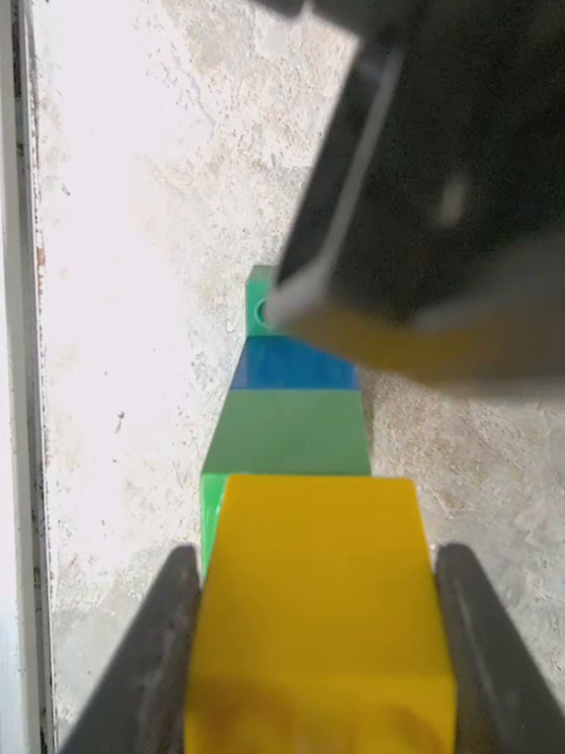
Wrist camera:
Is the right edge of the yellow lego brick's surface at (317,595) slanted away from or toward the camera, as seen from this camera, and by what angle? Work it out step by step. Normal (right, down, forward): (-0.05, -0.88, -0.47)
Result: toward by 3 degrees
